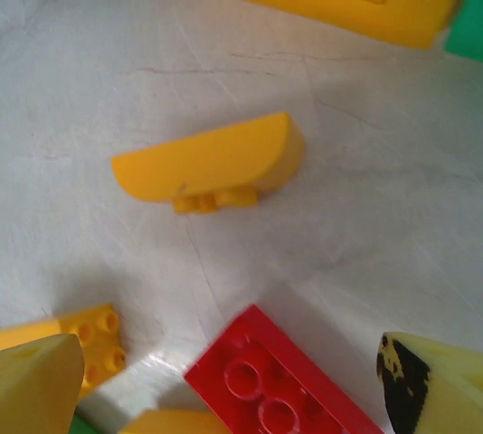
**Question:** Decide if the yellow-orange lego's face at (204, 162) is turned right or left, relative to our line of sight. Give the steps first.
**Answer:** Normal (right, down, forward): [-0.30, -0.01, -0.95]
Result: Left.

